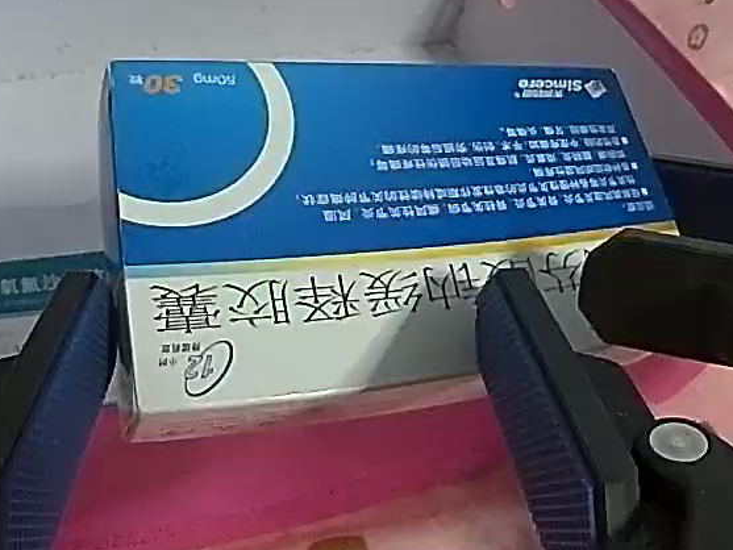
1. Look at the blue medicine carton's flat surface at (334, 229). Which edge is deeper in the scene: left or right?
Right
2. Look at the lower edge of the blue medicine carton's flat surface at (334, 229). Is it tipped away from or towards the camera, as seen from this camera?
Towards
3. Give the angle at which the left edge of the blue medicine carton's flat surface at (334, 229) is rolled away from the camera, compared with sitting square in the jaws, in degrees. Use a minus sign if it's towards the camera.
-13
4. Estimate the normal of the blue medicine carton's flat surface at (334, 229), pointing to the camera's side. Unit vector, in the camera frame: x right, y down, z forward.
x=0.31, y=-0.37, z=-0.87
